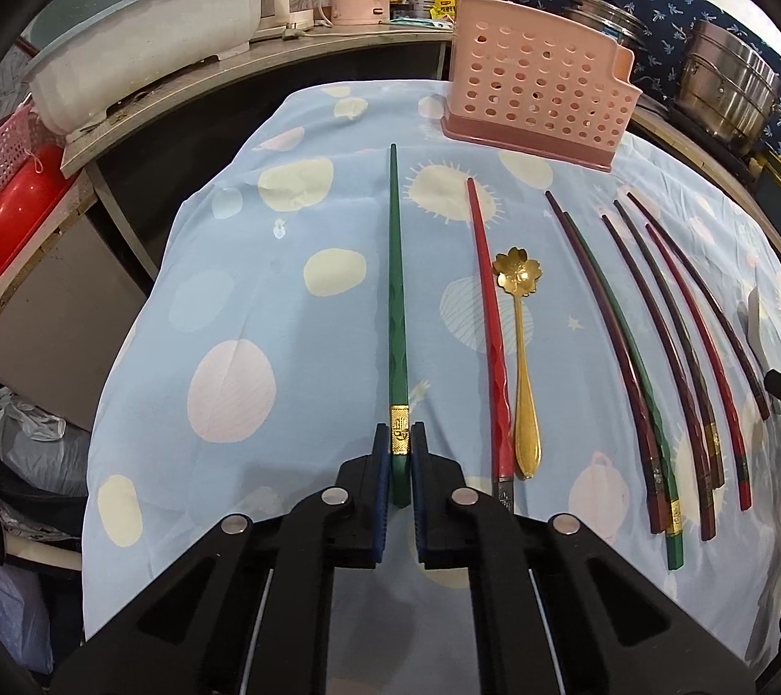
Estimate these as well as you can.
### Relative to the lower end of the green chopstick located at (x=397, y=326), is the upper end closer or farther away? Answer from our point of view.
farther away

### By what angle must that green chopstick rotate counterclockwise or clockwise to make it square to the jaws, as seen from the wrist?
turn it 2° CW

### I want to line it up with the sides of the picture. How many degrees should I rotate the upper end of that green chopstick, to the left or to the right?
turn it 1° right

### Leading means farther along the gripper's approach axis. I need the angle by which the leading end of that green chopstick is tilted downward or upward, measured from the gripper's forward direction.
46° up

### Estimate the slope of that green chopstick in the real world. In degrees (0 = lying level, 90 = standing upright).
0°

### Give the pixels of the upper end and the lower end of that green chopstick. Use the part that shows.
(x=393, y=144) and (x=401, y=508)

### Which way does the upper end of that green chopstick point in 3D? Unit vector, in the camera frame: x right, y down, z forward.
x=-0.01, y=-0.88, z=0.48

